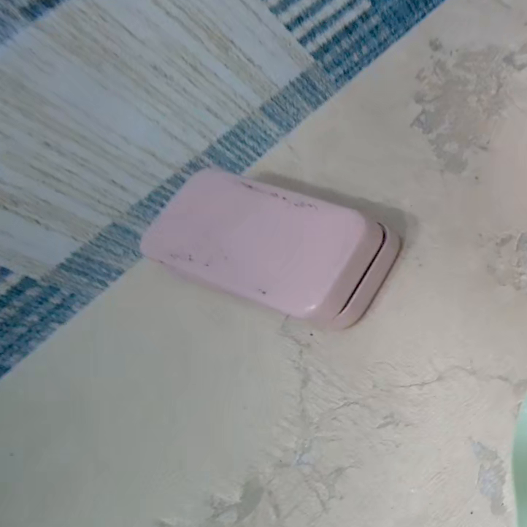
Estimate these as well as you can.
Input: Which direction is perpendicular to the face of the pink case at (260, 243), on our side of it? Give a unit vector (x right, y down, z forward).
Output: (-0.69, -0.43, -0.58)
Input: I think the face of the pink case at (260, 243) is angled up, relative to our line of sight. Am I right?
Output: yep
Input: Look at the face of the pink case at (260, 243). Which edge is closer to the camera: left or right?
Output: right
